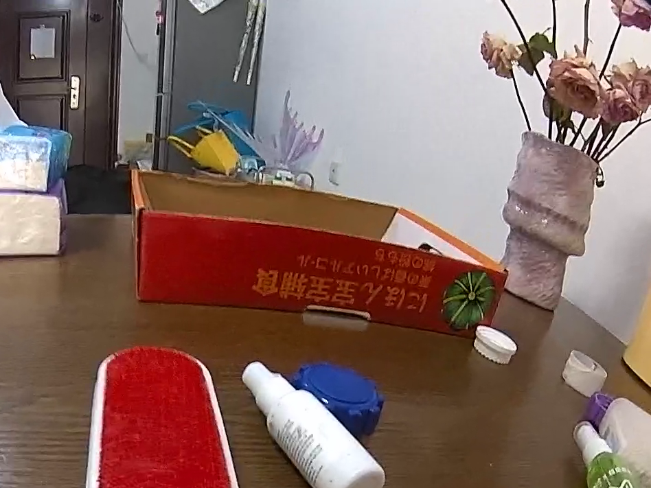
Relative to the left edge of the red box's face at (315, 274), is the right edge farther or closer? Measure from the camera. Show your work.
Normal (right, down, forward): (0.33, 0.32, -0.89)
Result: Farther.
